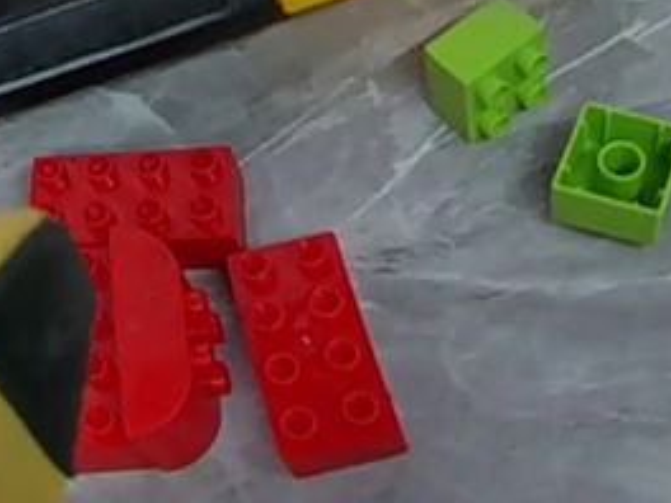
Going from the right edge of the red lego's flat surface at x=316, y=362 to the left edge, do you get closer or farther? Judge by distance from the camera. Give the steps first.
Normal (right, down, forward): [-0.16, -0.46, -0.88]
Result: Farther.

